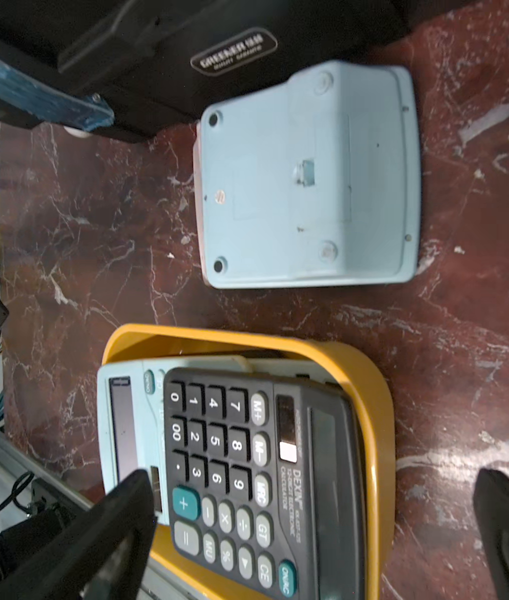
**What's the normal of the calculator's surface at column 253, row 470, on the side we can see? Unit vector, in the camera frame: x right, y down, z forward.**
[-0.61, 0.03, -0.79]

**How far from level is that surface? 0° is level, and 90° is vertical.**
4 deg.

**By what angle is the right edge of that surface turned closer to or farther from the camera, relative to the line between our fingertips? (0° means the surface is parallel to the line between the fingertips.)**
Closer by 28 deg.

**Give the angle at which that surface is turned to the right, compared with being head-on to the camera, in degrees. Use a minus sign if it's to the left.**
-40

